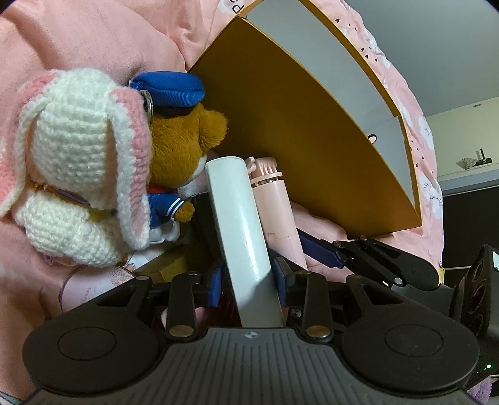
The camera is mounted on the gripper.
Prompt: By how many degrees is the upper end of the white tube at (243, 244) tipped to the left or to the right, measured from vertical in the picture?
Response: to the left by 12°

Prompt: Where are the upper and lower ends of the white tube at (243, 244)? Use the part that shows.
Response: (224, 157) and (263, 331)

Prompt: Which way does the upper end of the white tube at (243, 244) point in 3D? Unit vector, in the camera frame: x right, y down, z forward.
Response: x=-0.22, y=-0.95, z=0.22

